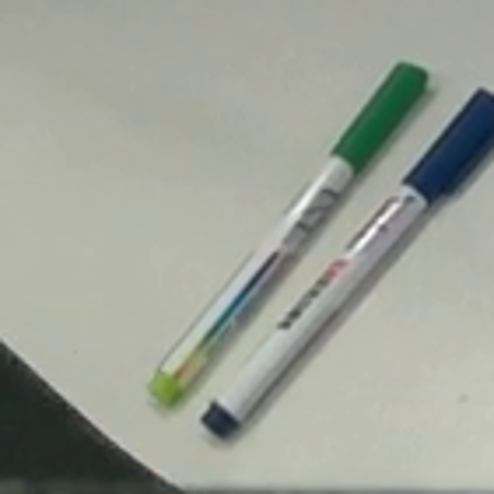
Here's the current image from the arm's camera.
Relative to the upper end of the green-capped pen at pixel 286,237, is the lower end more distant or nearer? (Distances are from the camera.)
Nearer.
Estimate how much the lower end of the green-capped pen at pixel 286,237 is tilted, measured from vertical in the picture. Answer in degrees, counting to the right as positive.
-39
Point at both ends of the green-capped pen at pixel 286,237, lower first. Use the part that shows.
154,401 and 422,68
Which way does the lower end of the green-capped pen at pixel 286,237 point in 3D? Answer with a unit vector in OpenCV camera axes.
[-0.60, 0.75, -0.28]
